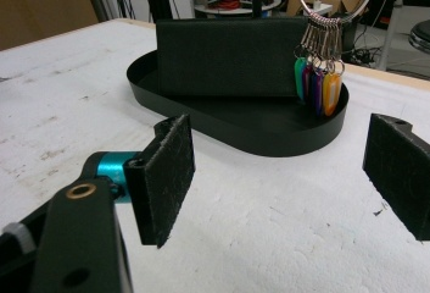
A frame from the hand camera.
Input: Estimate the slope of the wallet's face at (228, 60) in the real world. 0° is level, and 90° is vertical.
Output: 59°.
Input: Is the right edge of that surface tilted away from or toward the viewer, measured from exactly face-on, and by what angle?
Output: 12° toward the viewer.
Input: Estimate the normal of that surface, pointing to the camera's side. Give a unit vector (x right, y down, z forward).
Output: [-0.26, 0.16, -0.95]
